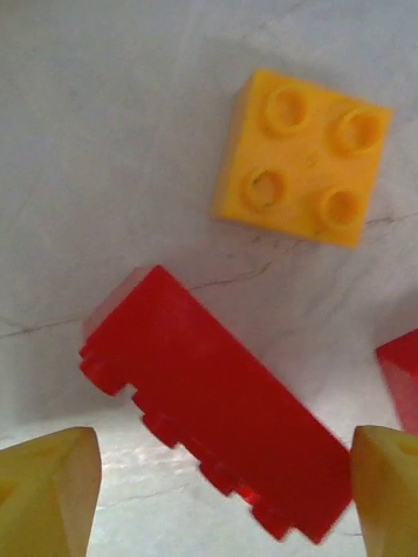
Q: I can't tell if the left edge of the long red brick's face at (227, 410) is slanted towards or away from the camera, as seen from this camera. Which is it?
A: Towards.
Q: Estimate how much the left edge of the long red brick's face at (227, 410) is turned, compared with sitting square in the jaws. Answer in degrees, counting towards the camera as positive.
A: 17
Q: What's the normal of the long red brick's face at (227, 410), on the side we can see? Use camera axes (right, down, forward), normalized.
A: [0.26, -0.02, -0.97]
